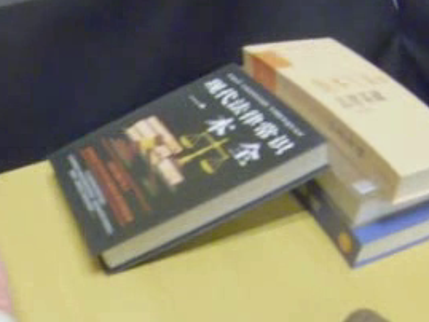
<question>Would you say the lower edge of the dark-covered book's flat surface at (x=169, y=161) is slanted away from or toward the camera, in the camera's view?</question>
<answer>toward the camera</answer>
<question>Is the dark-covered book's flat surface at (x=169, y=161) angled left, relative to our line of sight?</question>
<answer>yes</answer>
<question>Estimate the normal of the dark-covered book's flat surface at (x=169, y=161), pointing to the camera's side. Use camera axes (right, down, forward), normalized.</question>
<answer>(-0.19, -0.66, -0.72)</answer>
